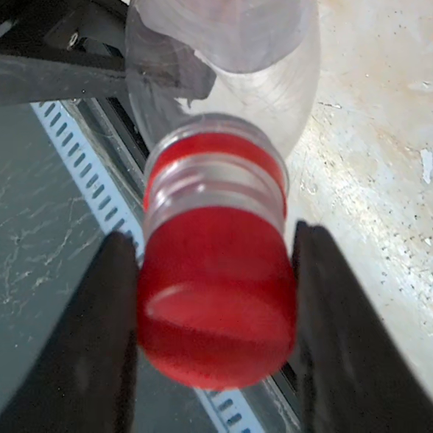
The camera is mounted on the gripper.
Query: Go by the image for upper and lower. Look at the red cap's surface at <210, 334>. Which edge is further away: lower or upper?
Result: Lower.
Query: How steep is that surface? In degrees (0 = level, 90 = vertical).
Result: 35 degrees.
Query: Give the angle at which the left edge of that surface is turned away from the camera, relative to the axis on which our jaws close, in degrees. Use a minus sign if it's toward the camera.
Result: -1
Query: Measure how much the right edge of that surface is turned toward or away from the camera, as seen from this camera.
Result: Away by 1 degree.
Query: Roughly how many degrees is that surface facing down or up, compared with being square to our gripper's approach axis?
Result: Up by 7 degrees.
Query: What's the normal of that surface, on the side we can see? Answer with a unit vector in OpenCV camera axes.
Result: x=0.02, y=0.70, z=-0.71
